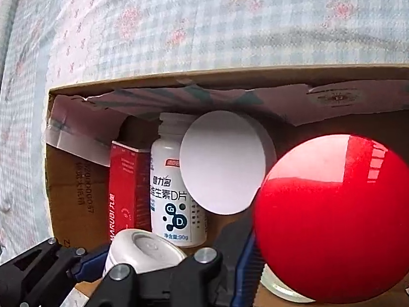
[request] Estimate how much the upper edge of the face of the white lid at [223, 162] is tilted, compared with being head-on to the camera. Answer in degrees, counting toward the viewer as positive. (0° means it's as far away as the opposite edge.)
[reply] 4
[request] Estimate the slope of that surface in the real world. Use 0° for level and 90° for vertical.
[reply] 0 degrees
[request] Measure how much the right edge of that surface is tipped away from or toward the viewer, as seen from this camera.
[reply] Toward by 32 degrees
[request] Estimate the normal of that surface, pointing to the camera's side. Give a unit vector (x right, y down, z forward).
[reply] (-0.58, 0.03, -0.82)
